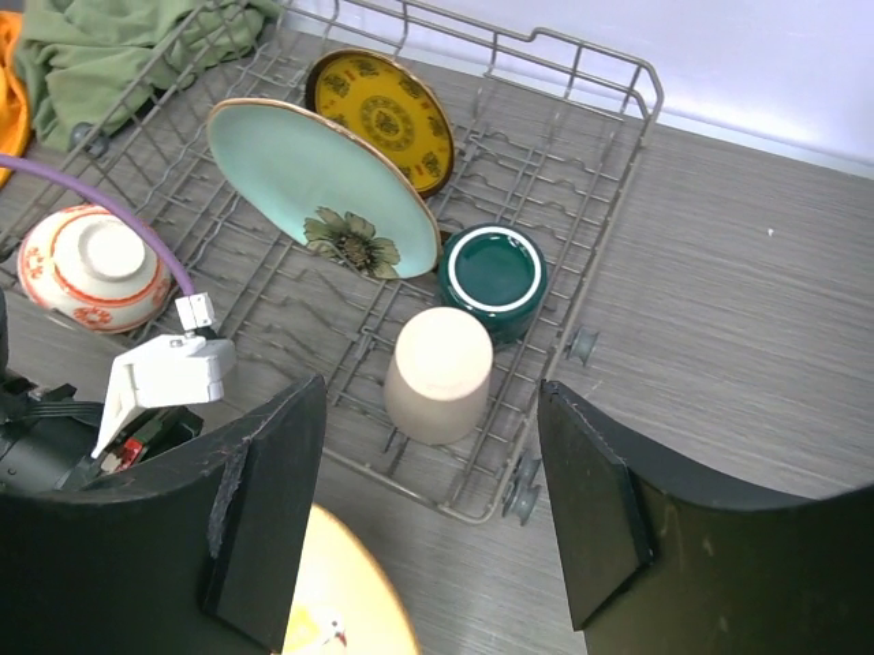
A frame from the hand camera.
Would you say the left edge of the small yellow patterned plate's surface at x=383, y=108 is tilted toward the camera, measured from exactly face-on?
No
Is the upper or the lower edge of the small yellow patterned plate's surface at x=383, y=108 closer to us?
Upper
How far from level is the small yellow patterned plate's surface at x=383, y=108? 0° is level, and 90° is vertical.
79 degrees
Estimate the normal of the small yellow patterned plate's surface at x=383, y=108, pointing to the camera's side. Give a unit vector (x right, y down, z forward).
[-0.41, 0.76, -0.50]
